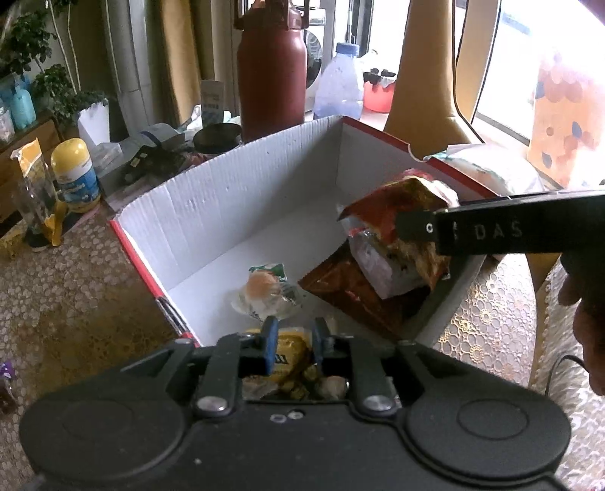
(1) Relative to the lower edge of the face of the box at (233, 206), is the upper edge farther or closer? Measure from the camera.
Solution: Closer
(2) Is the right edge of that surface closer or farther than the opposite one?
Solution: Farther
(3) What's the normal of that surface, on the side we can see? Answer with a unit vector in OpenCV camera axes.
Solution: (0.71, 0.48, -0.52)
